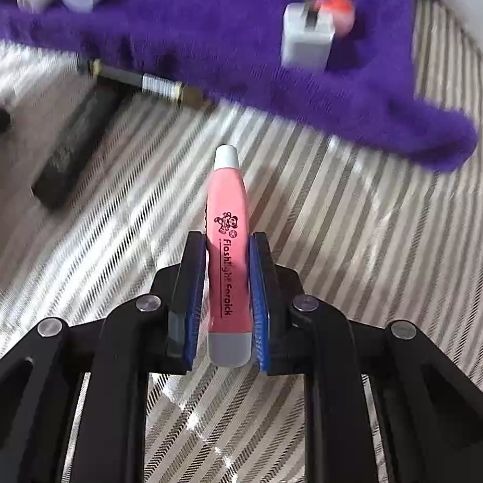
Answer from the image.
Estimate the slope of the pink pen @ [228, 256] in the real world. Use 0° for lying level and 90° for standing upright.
0 degrees.
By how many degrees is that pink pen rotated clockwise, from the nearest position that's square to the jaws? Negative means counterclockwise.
-3
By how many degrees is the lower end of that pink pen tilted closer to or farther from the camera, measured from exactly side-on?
10 degrees closer.
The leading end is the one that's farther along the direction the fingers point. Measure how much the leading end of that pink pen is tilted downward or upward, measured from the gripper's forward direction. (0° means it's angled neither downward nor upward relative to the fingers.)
49 degrees up.
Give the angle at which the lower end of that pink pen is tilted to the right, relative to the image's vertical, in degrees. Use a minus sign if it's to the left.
2
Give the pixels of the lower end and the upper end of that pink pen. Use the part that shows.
[232, 366] and [224, 144]
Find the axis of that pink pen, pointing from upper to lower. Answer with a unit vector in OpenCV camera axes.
[0.05, 0.98, -0.20]
